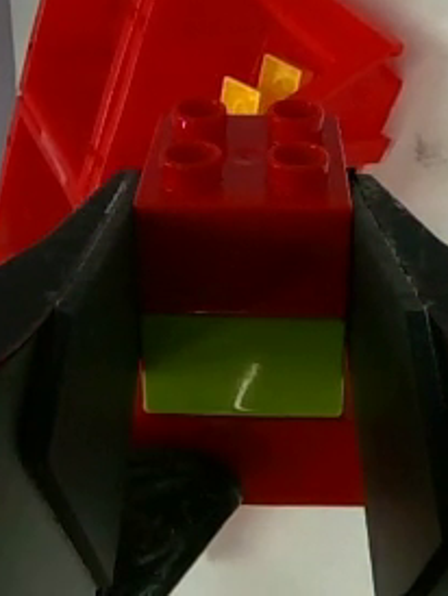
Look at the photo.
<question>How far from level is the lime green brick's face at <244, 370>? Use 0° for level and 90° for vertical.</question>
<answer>55 degrees</answer>
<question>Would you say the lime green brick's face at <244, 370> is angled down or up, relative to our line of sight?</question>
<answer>Down</answer>
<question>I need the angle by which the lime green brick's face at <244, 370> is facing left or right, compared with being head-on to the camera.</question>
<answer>Left by 3 degrees</answer>
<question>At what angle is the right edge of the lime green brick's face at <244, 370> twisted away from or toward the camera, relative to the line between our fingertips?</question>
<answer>Toward the camera by 1 degree</answer>
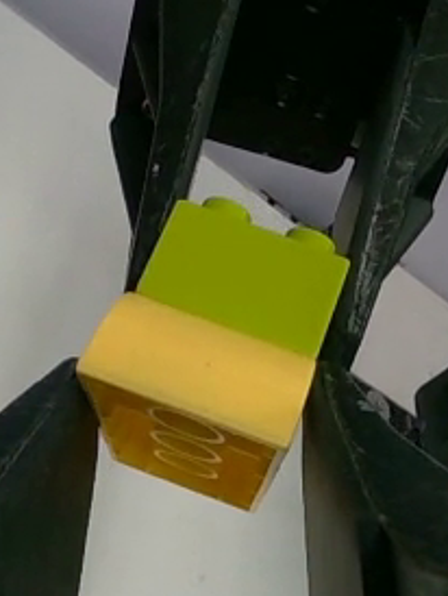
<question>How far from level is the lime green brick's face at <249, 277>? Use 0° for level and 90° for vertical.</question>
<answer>40 degrees</answer>
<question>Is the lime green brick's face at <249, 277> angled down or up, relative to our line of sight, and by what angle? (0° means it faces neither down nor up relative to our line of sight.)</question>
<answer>Up by 24 degrees</answer>
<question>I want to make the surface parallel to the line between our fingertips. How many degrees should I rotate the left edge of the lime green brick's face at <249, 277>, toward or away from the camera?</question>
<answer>Turn it away from the camera by 3 degrees</answer>
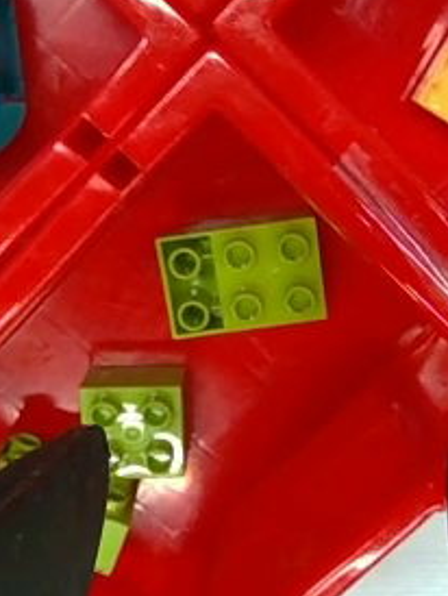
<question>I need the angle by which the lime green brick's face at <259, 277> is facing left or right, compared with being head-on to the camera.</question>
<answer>0 degrees</answer>
